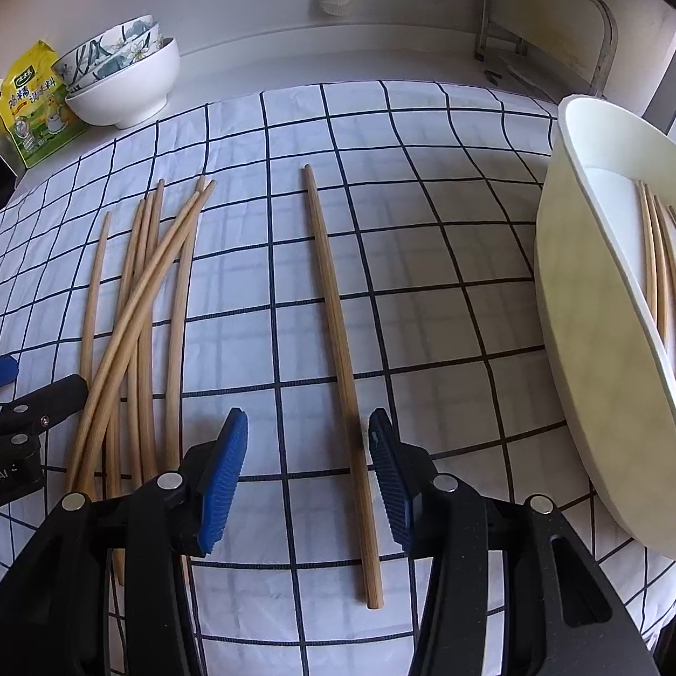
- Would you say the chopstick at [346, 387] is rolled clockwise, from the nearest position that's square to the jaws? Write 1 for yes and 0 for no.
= 0
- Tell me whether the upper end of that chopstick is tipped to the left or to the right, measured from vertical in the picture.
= Left
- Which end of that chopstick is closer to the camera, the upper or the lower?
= Lower
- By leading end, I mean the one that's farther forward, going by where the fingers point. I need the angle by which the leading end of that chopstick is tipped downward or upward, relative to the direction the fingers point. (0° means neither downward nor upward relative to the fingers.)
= Up by 52 degrees
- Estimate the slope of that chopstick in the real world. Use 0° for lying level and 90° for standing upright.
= 0 degrees
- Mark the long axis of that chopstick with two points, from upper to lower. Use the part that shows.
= [306, 164] and [375, 608]
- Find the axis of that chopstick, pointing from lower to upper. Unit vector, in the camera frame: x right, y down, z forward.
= (-0.15, -0.91, 0.39)
